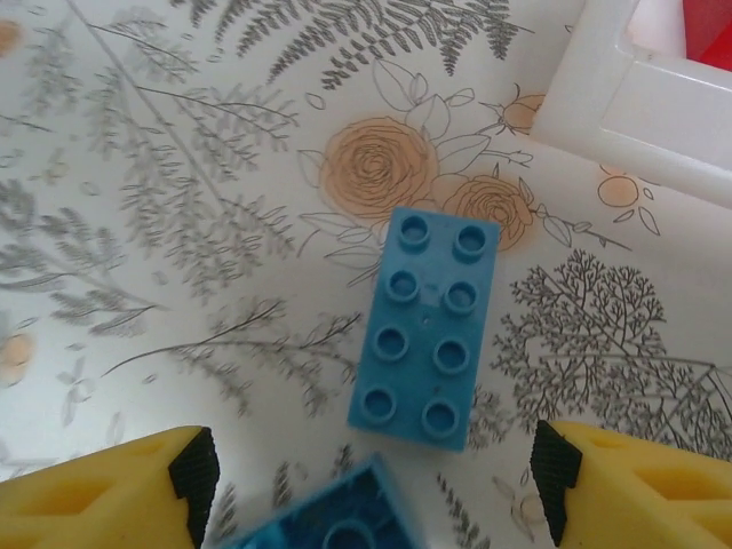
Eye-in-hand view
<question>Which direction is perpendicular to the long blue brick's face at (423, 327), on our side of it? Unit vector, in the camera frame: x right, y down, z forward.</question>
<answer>(-0.07, -0.24, -0.97)</answer>
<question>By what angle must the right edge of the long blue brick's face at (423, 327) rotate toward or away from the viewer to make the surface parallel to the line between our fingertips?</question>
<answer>turn it 4 deg away from the viewer</answer>
